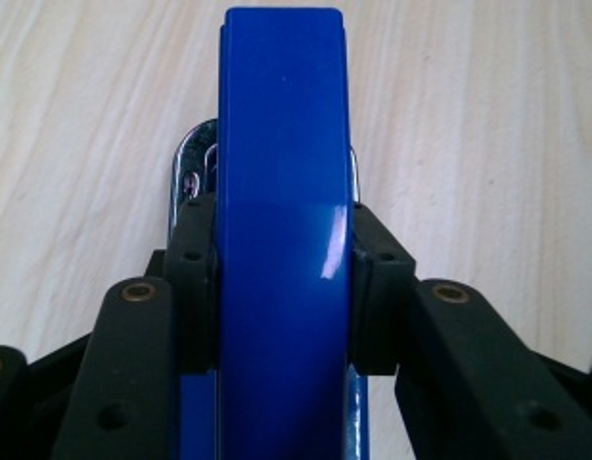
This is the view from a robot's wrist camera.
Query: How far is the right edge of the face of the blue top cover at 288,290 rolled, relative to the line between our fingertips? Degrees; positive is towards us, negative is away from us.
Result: 1
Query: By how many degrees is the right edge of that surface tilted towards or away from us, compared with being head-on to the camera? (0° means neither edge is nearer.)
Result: 6° away
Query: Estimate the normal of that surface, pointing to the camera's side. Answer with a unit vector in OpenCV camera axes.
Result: x=0.11, y=-0.02, z=-0.99
